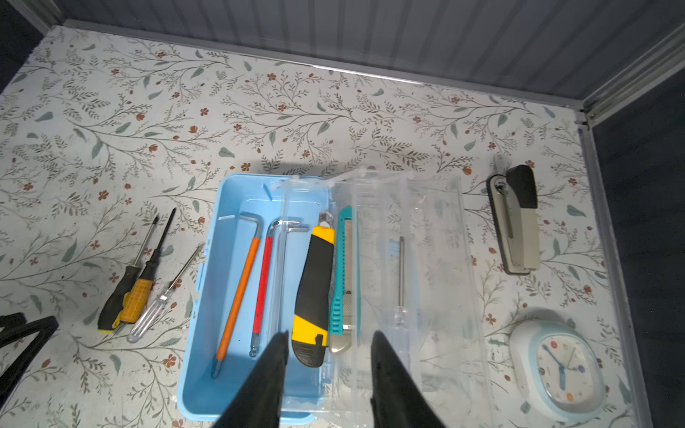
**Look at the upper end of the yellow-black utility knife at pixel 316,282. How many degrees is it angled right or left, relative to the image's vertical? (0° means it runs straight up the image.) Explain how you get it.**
Ends: upper 325,211; lower 304,367
Result: right by 8 degrees

